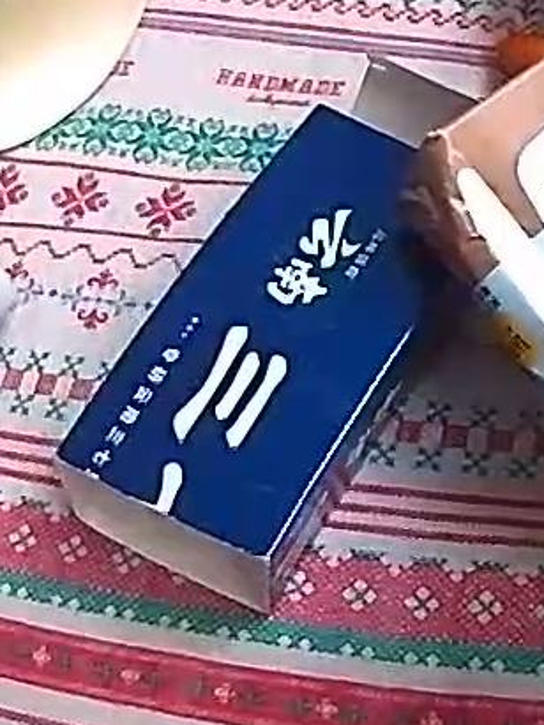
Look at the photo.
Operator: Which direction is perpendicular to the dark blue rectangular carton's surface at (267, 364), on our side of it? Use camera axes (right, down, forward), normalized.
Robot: (-0.17, -0.48, -0.86)
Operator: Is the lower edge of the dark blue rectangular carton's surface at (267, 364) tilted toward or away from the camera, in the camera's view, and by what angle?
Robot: Toward by 29°.
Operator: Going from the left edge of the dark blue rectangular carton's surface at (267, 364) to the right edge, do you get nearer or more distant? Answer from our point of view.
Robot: Nearer.
